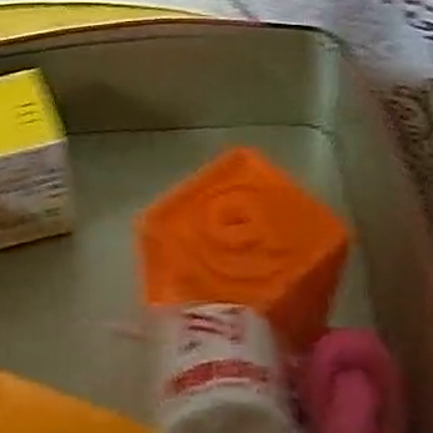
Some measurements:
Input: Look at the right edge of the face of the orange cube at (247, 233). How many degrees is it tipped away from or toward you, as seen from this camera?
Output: 4° away
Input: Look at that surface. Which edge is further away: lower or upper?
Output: upper
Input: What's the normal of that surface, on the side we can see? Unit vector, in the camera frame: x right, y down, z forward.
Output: x=0.01, y=-0.61, z=-0.80
